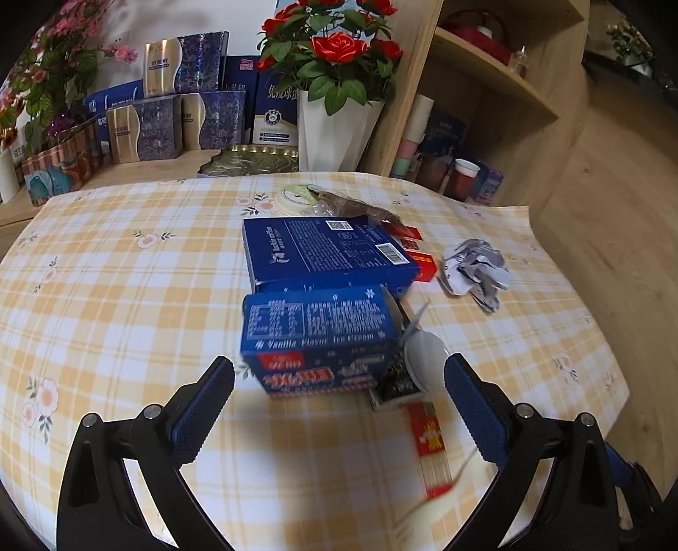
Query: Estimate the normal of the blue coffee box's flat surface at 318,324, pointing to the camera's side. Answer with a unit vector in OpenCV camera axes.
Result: [0.04, -0.73, -0.68]
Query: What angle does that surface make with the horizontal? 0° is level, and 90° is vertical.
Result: 10 degrees
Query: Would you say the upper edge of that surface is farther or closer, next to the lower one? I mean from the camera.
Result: farther
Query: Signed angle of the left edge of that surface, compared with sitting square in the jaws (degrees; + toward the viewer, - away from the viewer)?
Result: 1
